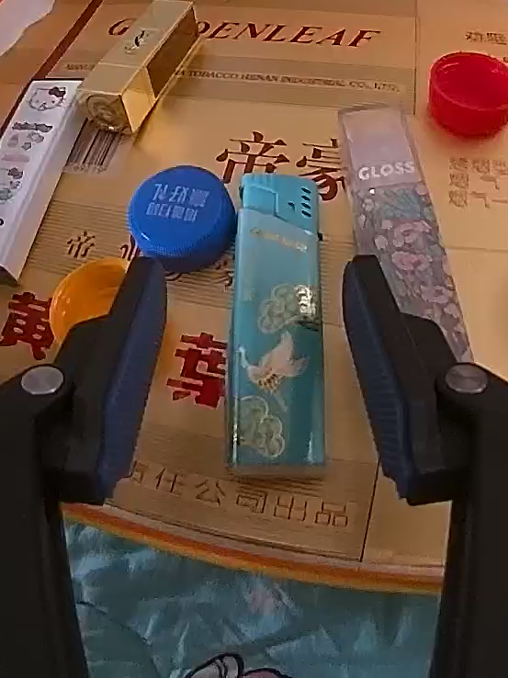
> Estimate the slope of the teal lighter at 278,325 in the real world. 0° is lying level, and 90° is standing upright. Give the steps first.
Ends: upper 282,175; lower 272,474
Axis, lower to upper (right, down, forward): (0.05, -0.94, 0.34)
Up: (-0.13, -0.37, -0.92)
Result: 2°
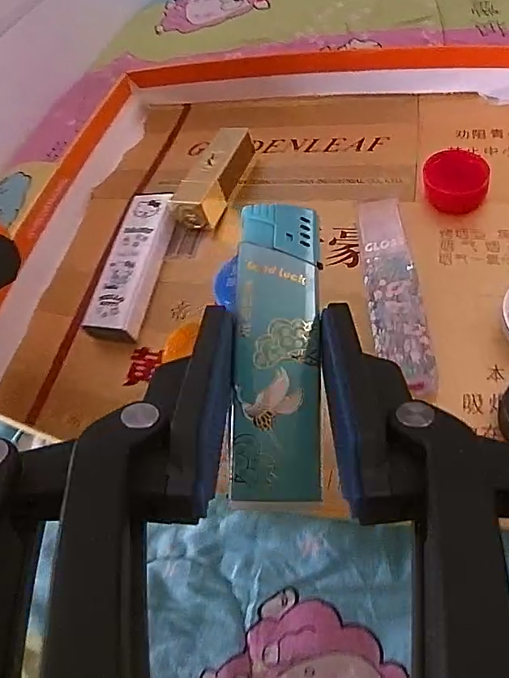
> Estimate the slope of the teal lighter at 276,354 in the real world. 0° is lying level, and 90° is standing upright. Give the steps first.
Ends: upper 276,203; lower 275,503
Axis, lower to upper (right, down, forward): (0.02, -0.96, 0.28)
Up: (-0.26, -0.46, -0.85)
Result: 12°
